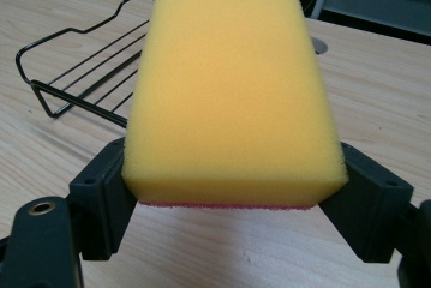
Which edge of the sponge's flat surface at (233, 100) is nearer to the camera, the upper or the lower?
the lower edge
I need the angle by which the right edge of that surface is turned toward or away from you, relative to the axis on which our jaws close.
0°
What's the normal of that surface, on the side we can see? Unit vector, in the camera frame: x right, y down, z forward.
[0.04, -0.44, -0.90]
